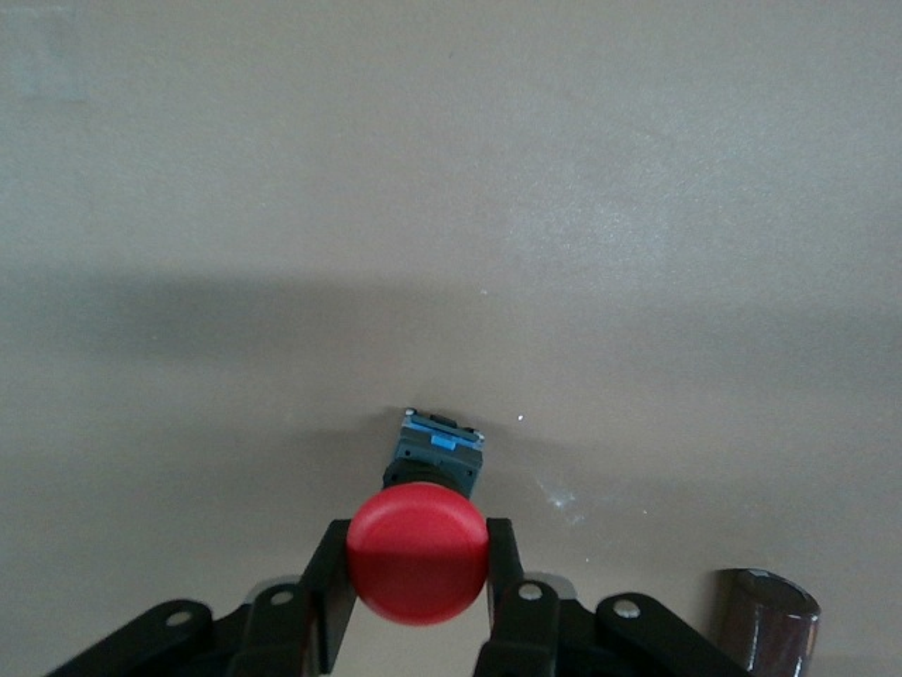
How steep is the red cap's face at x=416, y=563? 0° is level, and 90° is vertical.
4 degrees.
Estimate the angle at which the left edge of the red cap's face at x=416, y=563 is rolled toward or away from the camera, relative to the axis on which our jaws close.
1 degree toward.
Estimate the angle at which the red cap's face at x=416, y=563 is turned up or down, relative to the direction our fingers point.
1 degree down.
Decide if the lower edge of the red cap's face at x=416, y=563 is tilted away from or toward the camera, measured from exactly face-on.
Away.
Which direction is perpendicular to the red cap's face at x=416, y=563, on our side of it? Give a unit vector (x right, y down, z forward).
[0.02, 0.09, -1.00]
